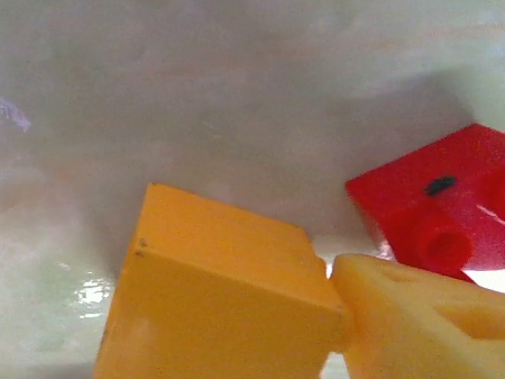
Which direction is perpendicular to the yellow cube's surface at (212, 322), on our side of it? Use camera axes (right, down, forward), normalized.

[0.12, 0.36, -0.93]

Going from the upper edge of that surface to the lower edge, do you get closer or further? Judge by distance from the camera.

further

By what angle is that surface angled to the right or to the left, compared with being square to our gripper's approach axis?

left by 5°

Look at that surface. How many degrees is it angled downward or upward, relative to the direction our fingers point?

up by 18°

